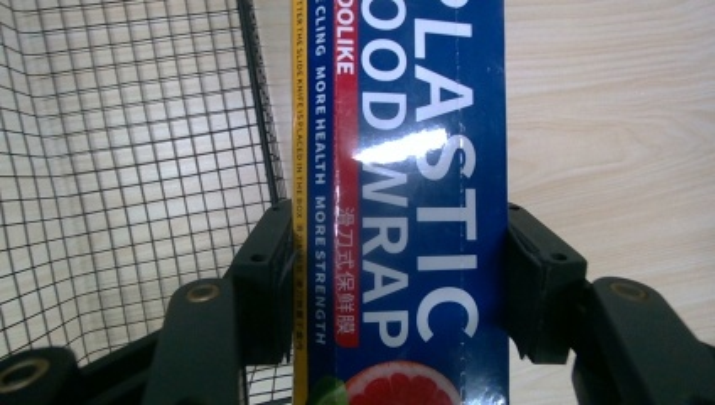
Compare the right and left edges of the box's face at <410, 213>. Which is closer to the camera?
Left
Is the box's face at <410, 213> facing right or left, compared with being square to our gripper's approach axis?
Right
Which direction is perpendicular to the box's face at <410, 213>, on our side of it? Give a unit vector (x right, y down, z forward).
[0.17, -0.08, -0.98]
